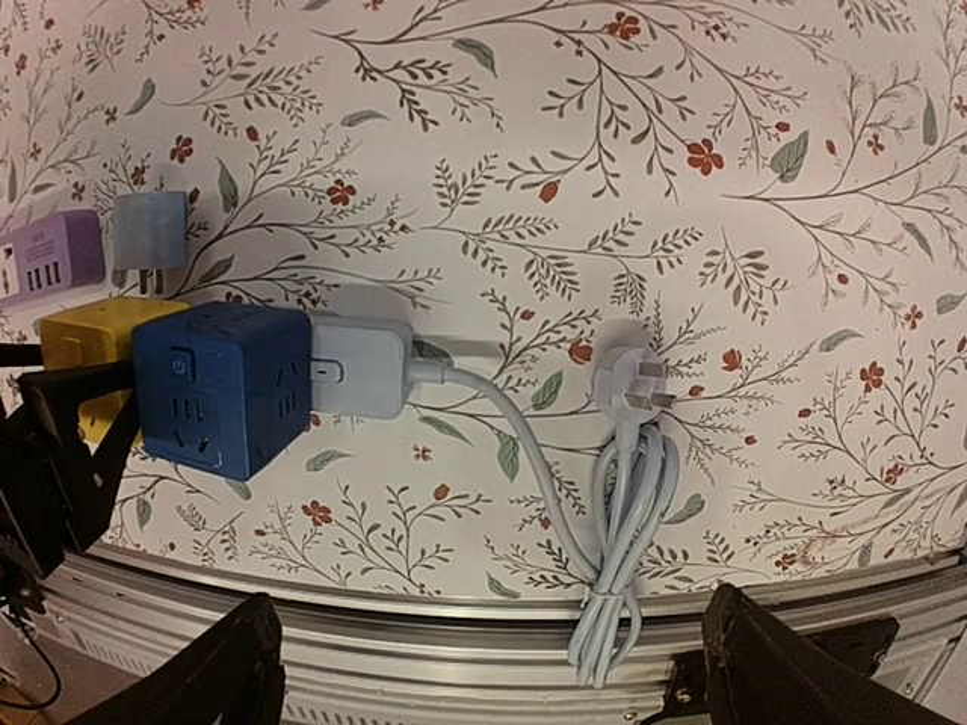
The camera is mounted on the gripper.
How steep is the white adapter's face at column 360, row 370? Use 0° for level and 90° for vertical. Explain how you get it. Normal (right, down, forward): [0.02, 0.28, -0.96]
Up: [-0.08, 0.26, -0.96]
Result: 5°
